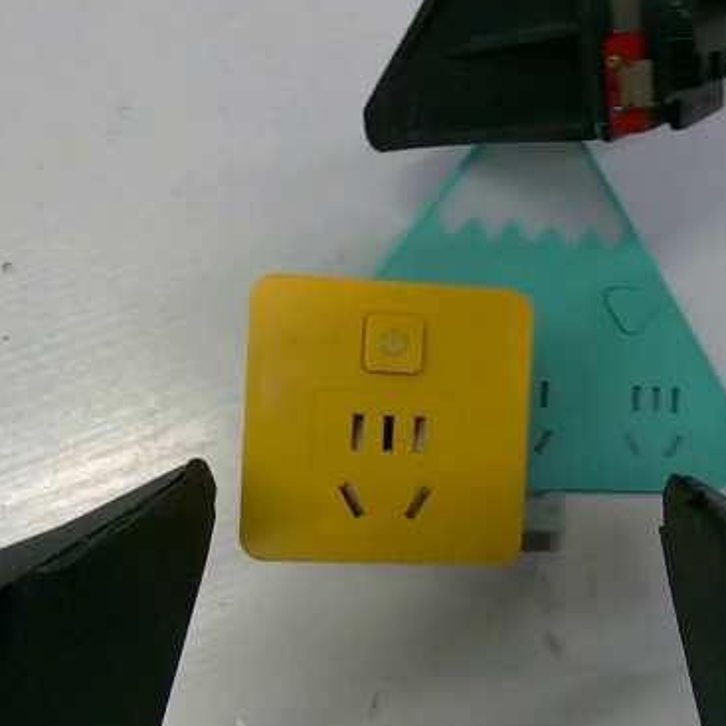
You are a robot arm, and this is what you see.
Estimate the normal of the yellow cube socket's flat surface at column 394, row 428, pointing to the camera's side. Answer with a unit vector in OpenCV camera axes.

(0.04, -0.12, -0.99)

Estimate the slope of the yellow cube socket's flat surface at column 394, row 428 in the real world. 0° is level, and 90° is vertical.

4 degrees

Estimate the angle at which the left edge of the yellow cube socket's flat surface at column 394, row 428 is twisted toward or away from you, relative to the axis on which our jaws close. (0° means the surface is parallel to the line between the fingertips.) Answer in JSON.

{"direction": "toward", "degrees": 10}

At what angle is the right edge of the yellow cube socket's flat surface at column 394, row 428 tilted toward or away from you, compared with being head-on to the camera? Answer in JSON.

{"direction": "away", "degrees": 4}

